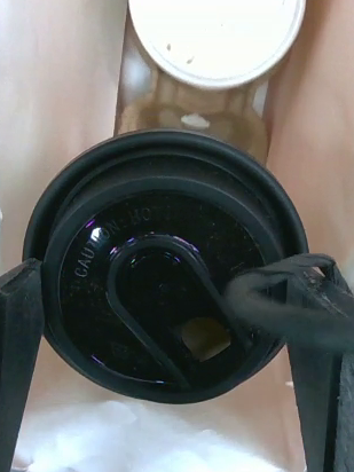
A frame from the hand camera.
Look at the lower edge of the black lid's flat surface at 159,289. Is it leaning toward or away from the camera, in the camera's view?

Away.

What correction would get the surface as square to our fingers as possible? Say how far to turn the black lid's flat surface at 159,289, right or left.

0°.

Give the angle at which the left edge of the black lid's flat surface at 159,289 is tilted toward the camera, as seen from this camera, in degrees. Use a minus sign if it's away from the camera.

-2

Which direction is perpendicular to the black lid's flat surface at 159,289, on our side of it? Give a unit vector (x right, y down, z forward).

x=0.00, y=0.36, z=-0.93

